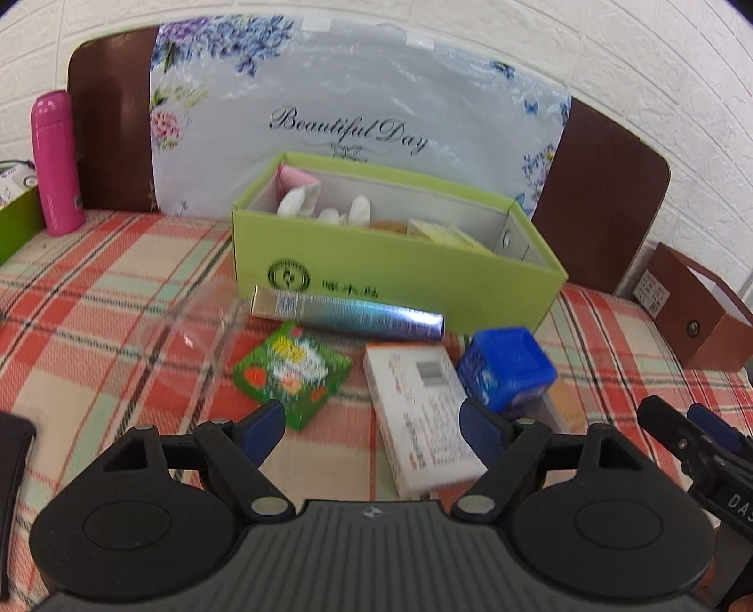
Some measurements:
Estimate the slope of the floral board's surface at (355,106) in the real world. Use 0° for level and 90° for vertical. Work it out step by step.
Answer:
Normal (right, down, forward): (0.01, 0.62, -0.79)
Up: (0.20, -0.74, -0.64)
Result: 87°
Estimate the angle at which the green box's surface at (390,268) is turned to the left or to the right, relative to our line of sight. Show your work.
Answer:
Normal (right, down, forward): (-0.03, 0.67, -0.75)
Result: 0°
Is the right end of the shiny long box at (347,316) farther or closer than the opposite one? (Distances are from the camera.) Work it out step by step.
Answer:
Ends: right (444,333); left (250,299)
Axis, left to right (right, down, forward): (0.96, 0.18, 0.21)
Result: Farther
